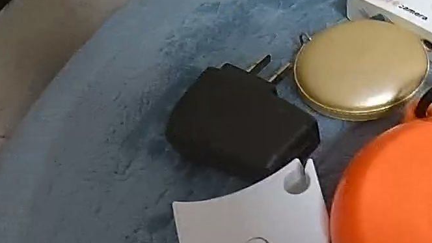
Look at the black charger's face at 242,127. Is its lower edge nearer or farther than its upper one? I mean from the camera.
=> nearer
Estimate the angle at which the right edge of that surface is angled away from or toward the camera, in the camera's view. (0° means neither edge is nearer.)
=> 21 degrees toward
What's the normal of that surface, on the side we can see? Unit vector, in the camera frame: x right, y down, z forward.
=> (-0.37, -0.47, -0.80)
